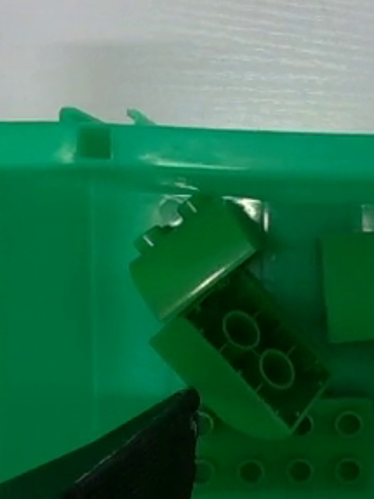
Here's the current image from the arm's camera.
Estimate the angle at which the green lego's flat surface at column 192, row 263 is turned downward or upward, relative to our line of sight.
4° upward
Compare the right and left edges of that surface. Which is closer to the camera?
the right edge
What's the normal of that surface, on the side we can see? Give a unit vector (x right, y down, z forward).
[-0.39, -0.09, -0.92]
